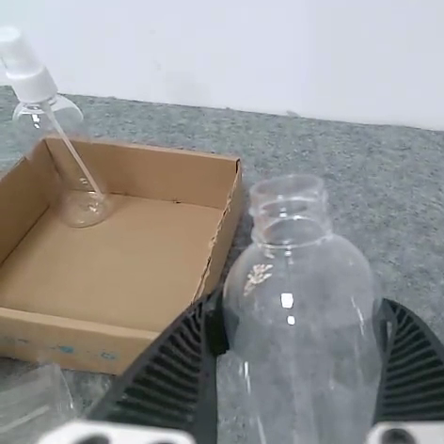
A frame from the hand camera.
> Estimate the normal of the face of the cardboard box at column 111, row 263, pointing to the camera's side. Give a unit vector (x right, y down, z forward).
[-0.08, -0.67, -0.73]
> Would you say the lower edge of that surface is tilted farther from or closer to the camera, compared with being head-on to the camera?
Closer
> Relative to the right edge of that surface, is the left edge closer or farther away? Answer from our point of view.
Farther away
